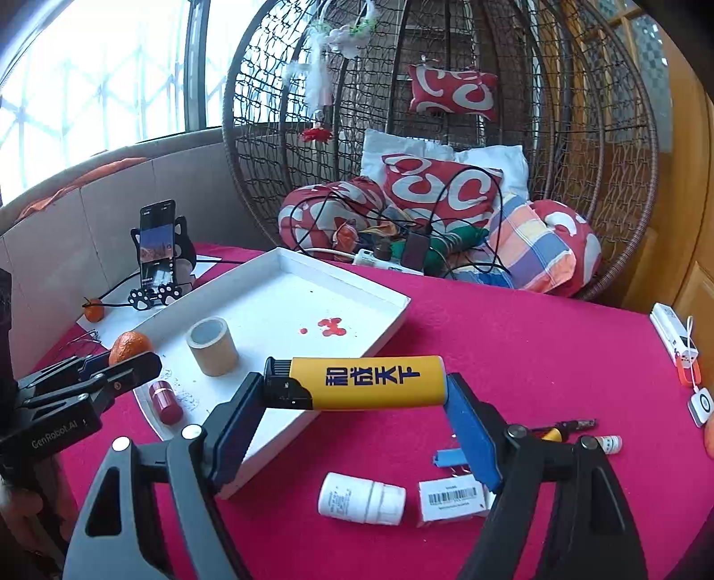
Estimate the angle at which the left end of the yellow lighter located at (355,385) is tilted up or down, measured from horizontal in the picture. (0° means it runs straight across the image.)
0 deg.

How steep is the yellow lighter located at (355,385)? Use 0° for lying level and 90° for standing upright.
0 deg.

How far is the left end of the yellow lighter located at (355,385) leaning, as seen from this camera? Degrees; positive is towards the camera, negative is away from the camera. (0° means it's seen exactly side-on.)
0

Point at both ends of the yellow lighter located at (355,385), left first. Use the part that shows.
(264,381) and (446,381)

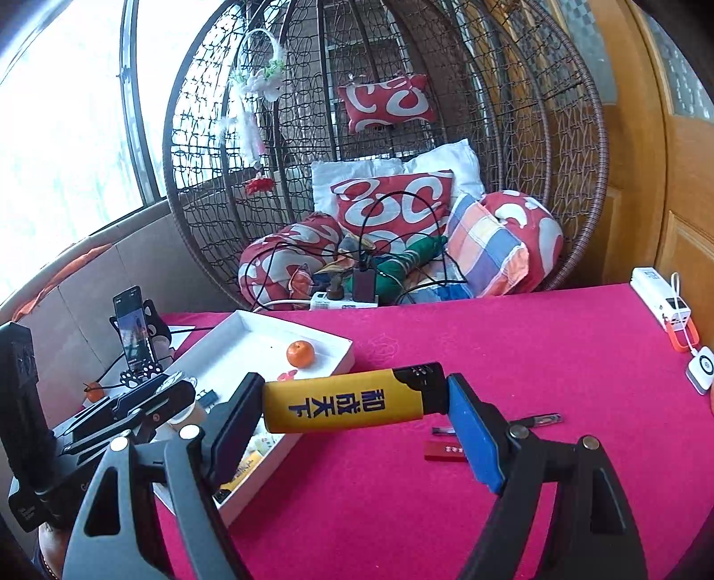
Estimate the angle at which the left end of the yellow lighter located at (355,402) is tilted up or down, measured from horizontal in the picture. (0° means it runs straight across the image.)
Down by 8 deg.

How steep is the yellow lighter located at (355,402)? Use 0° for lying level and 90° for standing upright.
6 deg.

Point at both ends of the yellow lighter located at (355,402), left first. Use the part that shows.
(263,410) and (447,385)

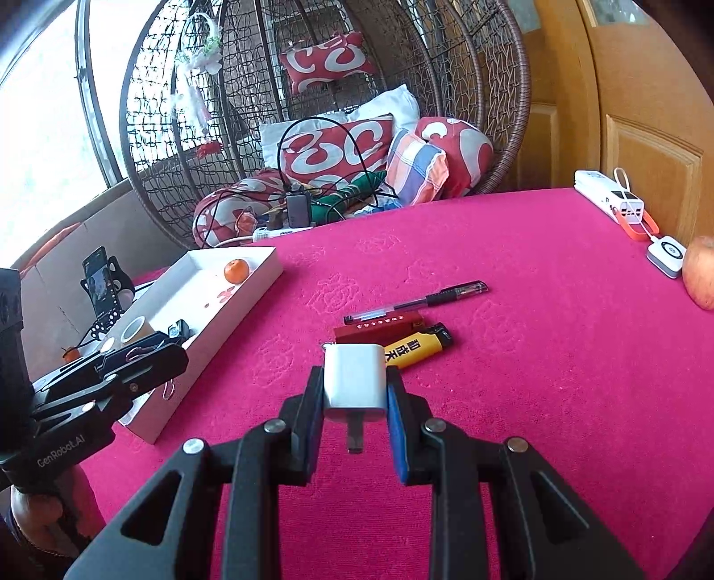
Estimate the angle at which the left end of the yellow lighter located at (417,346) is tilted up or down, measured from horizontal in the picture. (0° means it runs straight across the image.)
Down by 26 deg.

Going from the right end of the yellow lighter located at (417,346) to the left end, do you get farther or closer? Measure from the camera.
Closer.

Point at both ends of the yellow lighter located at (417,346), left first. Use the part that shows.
(385,362) and (449,331)

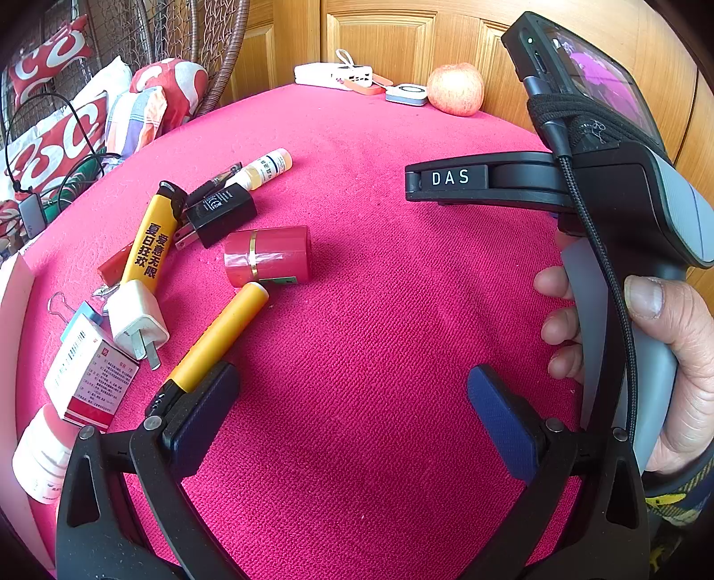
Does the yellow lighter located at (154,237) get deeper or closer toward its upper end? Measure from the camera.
Deeper.

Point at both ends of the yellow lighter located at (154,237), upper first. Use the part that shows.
(179,186) and (135,289)

